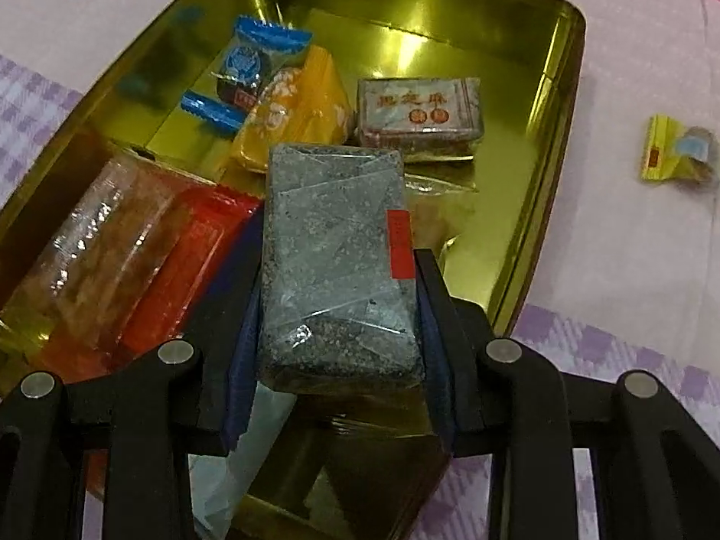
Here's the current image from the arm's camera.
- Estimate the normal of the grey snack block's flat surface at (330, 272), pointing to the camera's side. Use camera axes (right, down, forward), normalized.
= x=0.05, y=-0.38, z=-0.92
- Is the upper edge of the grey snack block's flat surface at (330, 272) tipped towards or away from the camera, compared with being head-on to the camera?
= away from the camera
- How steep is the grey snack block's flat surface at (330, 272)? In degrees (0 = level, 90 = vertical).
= 9 degrees
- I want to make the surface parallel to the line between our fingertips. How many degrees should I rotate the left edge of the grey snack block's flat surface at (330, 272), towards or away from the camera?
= 0 degrees
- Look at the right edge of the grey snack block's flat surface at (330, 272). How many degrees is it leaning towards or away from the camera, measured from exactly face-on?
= 0 degrees
